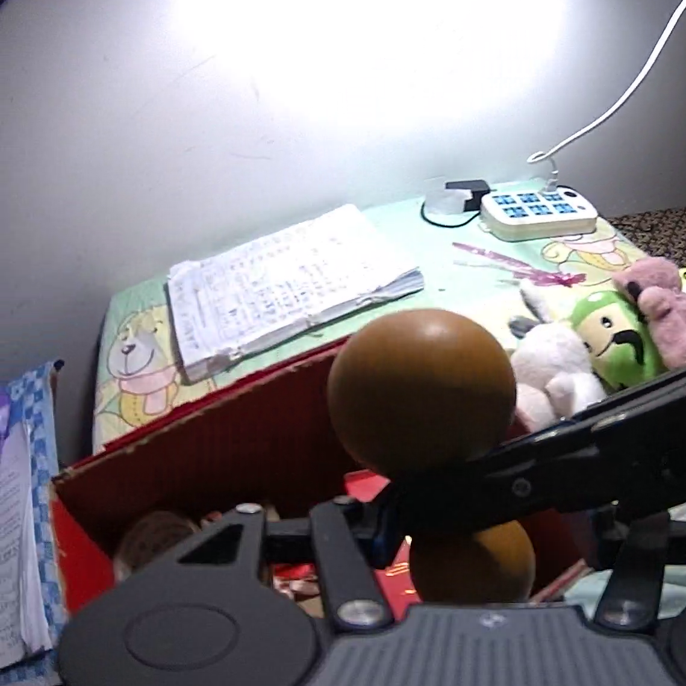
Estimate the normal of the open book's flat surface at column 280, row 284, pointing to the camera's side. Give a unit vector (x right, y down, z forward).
x=-0.13, y=-0.74, z=-0.66
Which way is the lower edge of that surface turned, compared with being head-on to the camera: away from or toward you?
Toward.
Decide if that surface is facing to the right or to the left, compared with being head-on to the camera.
Left.
